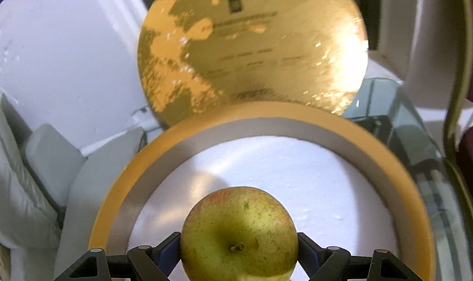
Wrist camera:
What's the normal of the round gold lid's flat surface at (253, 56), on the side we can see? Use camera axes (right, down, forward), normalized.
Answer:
x=-0.21, y=0.15, z=-0.97
